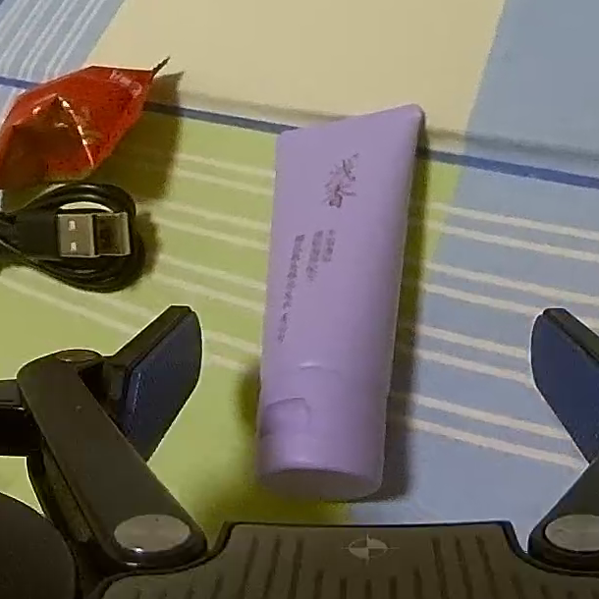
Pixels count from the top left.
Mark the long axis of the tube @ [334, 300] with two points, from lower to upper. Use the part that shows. [328, 500] and [342, 99]
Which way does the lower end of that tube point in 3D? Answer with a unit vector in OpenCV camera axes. x=-0.06, y=0.88, z=-0.48
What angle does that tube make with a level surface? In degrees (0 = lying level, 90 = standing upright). 7 degrees
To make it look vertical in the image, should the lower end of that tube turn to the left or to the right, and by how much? Turn it 2 degrees to the right
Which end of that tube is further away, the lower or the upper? The upper end
